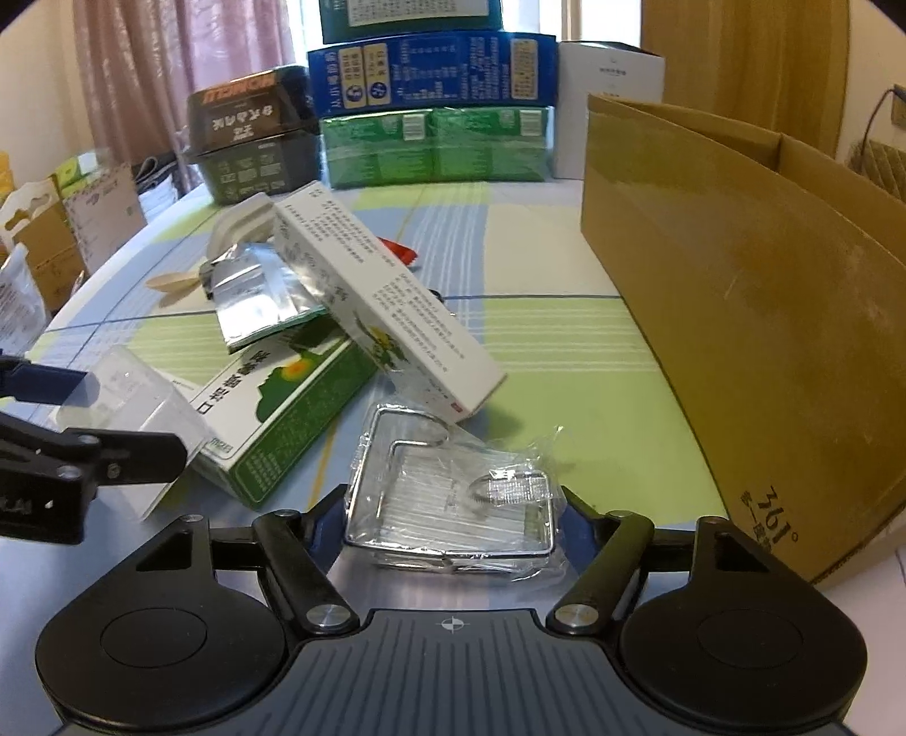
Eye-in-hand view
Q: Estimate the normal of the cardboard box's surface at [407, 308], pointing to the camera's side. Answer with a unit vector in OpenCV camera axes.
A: x=0.37, y=-0.32, z=-0.87
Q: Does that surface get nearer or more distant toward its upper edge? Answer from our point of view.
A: More distant.
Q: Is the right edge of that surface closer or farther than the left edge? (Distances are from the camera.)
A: Farther.
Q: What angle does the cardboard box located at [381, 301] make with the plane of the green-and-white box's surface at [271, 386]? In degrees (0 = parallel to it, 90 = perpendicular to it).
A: 38 degrees.
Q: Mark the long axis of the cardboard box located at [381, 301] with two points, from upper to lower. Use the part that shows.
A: [285, 196] and [477, 409]
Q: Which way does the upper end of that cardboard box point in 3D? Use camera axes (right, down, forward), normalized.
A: x=-0.67, y=-0.74, z=-0.04
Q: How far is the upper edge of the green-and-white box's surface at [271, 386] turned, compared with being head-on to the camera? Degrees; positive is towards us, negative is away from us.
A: -50
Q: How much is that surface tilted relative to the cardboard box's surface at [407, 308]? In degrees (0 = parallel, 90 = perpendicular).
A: 37 degrees.
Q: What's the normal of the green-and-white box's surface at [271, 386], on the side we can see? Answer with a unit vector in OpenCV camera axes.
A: x=-0.03, y=-0.76, z=-0.65
